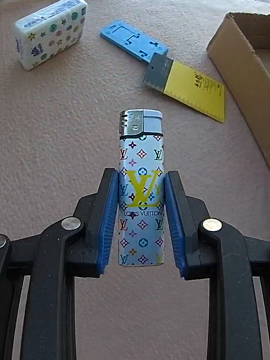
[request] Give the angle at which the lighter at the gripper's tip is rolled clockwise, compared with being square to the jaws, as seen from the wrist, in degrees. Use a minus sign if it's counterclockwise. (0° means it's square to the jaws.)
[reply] 2
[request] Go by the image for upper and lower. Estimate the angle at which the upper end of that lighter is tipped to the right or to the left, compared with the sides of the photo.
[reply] 2° to the right
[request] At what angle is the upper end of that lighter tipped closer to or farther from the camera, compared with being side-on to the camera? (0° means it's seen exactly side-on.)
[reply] 5° farther from the camera
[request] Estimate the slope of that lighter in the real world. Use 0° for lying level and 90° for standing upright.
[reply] 9°
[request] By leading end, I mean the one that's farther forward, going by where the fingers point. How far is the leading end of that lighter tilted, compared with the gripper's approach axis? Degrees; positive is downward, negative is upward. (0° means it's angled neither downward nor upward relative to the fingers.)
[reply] -53
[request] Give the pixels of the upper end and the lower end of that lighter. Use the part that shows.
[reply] (144, 109) and (139, 266)
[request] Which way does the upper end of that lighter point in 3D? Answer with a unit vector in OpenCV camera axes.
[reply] x=0.04, y=-0.99, z=0.11
